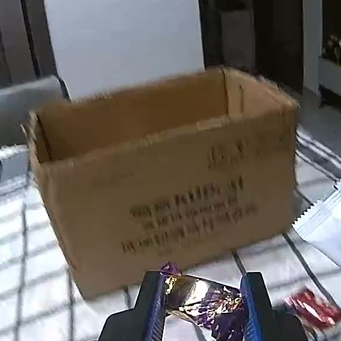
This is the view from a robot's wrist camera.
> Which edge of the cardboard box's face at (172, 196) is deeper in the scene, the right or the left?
right
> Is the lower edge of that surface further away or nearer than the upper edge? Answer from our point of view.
further away
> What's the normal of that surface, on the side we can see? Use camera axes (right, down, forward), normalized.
x=0.32, y=0.47, z=-0.83
